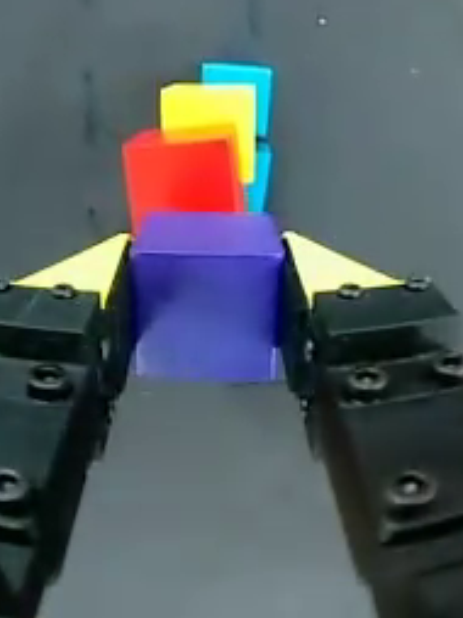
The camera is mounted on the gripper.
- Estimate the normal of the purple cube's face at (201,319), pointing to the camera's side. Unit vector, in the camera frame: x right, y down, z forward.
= (0.00, 0.53, -0.85)
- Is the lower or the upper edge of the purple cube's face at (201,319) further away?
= Lower
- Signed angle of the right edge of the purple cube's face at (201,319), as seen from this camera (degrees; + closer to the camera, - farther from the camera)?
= 4
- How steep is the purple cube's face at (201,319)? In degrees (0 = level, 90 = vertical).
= 5°
